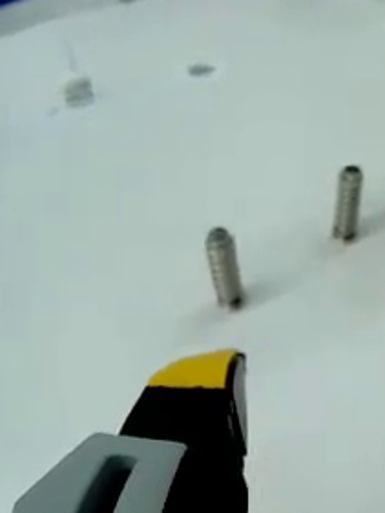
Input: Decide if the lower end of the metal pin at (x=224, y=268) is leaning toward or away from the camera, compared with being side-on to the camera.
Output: Away
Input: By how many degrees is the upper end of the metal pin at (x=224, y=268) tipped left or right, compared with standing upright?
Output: Right by 1 degree
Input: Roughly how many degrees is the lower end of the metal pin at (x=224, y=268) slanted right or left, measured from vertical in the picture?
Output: Right by 11 degrees
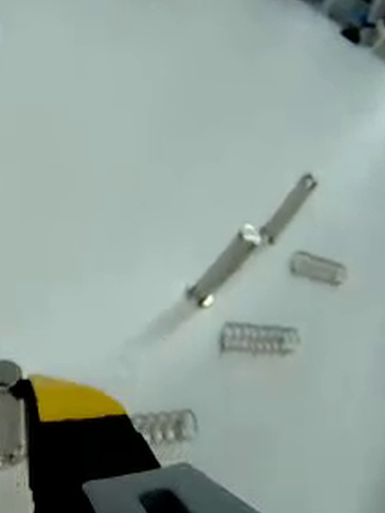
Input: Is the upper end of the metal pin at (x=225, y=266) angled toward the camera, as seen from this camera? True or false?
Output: True
